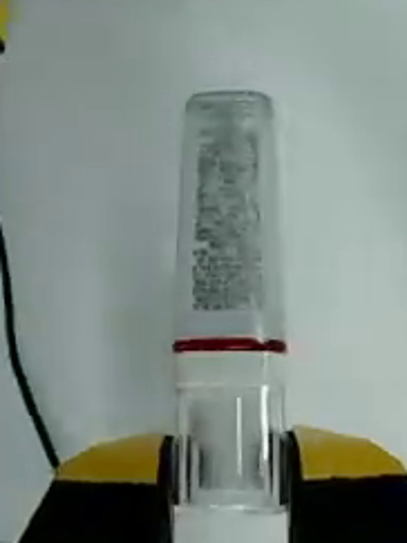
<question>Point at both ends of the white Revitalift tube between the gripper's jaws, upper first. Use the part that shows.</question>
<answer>(227, 92) and (233, 508)</answer>
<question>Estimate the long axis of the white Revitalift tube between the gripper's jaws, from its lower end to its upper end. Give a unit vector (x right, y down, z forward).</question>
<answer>[0.01, -0.94, 0.34]</answer>
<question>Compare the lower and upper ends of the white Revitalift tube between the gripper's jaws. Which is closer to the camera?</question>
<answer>The lower end</answer>
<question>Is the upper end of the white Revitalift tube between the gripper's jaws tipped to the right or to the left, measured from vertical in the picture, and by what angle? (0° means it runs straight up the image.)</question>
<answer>1° to the left</answer>
